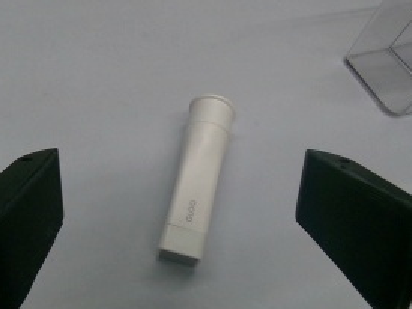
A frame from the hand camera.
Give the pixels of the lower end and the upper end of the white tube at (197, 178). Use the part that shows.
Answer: (179, 261) and (215, 95)
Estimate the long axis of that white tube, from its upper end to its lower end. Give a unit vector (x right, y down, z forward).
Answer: x=-0.17, y=0.84, z=-0.51
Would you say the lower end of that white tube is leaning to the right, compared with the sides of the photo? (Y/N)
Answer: N
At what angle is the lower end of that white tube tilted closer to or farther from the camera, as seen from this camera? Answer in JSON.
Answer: {"direction": "closer", "degrees": 28}
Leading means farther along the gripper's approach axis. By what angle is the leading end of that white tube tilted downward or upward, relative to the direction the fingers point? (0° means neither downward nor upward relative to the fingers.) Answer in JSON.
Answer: {"direction": "up", "degrees": 44}
